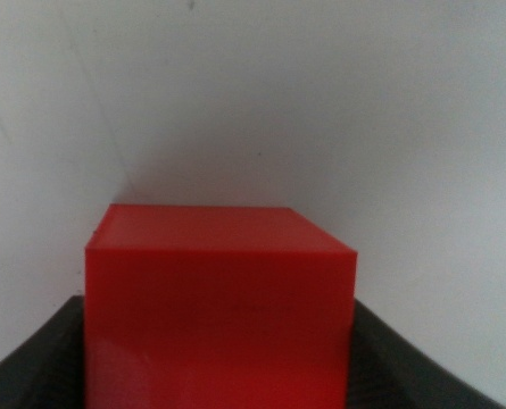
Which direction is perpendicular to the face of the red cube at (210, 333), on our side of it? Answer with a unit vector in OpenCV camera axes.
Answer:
[0.20, 0.14, -0.97]
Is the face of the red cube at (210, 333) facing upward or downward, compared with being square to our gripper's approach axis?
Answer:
Upward
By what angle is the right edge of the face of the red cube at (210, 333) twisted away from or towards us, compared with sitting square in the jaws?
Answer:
4 degrees away from us
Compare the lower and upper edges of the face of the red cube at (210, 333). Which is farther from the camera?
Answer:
The lower edge
